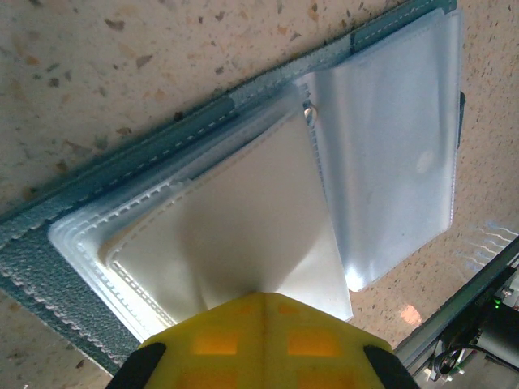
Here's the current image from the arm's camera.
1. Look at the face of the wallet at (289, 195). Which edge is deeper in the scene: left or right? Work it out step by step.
Normal (right, down, forward): [0.56, 0.30, -0.77]
Result: the right edge
